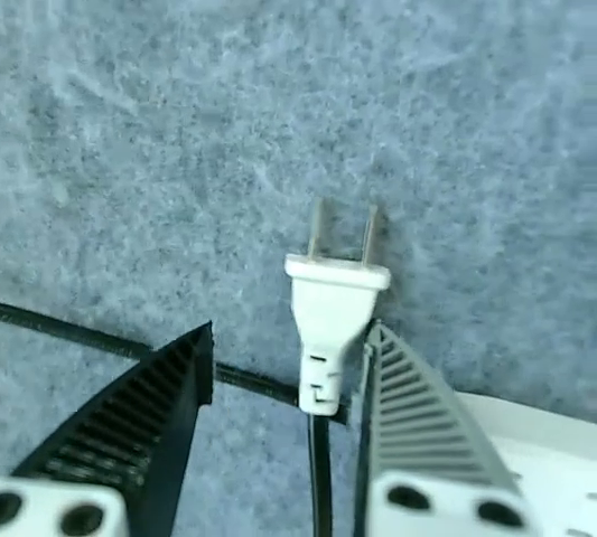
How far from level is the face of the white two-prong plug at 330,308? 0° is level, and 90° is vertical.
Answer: 3°
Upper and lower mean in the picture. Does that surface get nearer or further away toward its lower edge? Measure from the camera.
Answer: Further away
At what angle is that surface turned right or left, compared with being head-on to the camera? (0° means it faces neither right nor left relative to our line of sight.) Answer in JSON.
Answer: {"direction": "none", "degrees": 0}
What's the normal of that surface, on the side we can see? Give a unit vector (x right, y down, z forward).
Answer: (-0.06, 0.36, -0.93)
